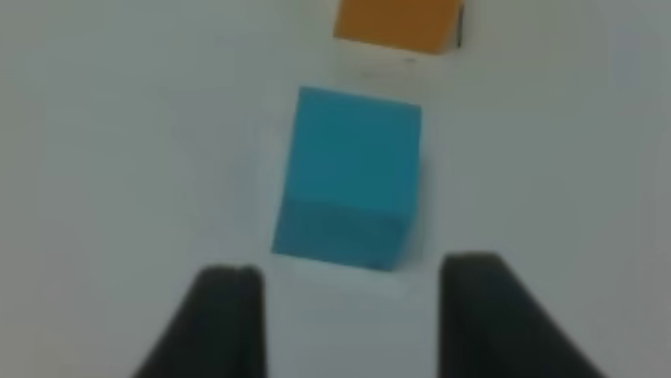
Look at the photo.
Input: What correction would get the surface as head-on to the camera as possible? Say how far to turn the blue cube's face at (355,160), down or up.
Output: Turn it 26° down.
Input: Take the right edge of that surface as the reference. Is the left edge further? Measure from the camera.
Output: No.
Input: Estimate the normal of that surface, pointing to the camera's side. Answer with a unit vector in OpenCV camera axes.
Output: [0.13, -0.41, -0.90]
